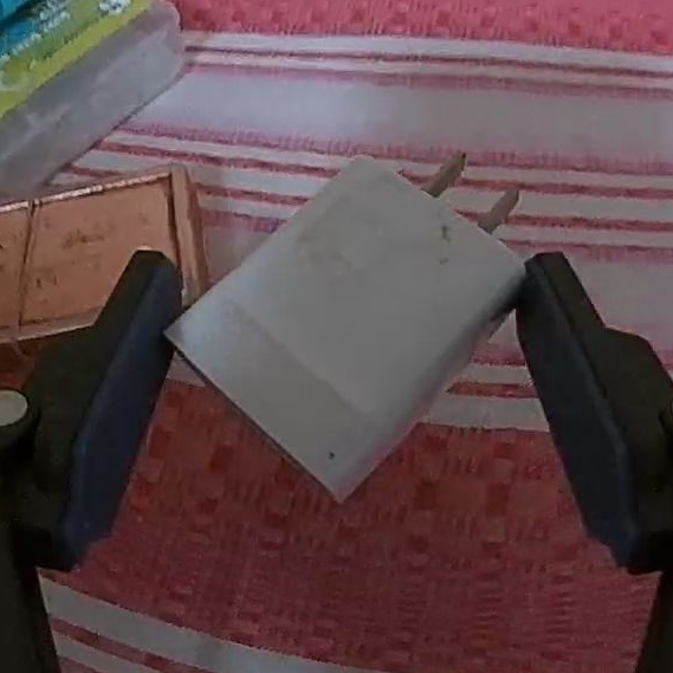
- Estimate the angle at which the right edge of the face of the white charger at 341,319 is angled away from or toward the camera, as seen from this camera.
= 1° toward
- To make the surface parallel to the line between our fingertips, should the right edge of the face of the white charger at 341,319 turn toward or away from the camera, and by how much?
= turn it 1° away from the camera
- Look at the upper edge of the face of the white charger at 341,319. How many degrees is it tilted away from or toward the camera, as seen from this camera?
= 21° away
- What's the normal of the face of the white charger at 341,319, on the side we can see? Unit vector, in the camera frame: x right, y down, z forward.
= [-0.02, -0.34, -0.94]
